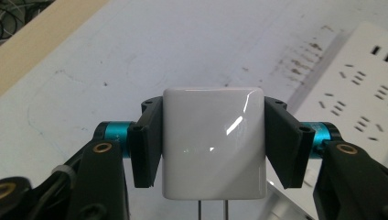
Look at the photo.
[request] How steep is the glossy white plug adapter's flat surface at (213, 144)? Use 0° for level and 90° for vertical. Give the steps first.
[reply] Normal (right, down, forward): x=-0.04, y=-0.13, z=-0.99
Up: x=-0.05, y=-0.29, z=-0.96
Result: 9°
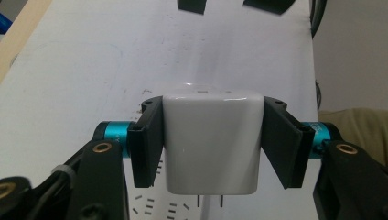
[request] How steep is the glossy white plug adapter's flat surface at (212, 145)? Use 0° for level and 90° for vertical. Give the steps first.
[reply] Normal (right, down, forward): x=-0.01, y=0.24, z=-0.97
Up: x=-0.11, y=-0.38, z=-0.92
Result: 37°
